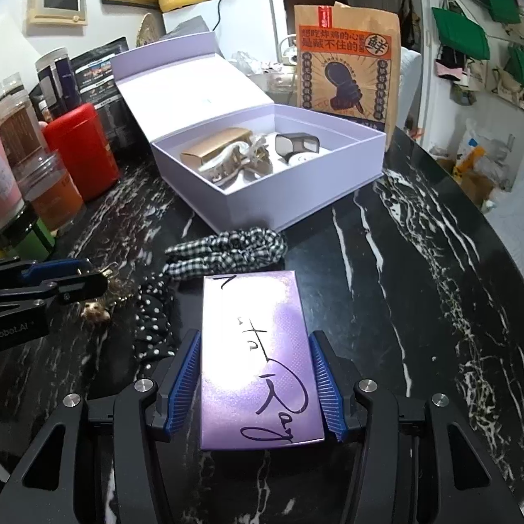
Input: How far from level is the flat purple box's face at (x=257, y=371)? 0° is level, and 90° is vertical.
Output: 6 deg.
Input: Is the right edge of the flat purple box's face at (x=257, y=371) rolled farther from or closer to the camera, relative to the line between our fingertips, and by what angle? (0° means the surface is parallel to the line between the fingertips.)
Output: 1 deg closer.
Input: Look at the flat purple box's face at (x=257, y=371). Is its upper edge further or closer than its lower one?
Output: Further.
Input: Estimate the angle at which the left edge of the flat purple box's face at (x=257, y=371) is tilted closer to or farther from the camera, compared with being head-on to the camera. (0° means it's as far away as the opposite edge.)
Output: 0 deg.
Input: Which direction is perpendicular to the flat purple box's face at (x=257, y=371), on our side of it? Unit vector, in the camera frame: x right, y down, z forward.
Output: x=0.01, y=-0.66, z=-0.75
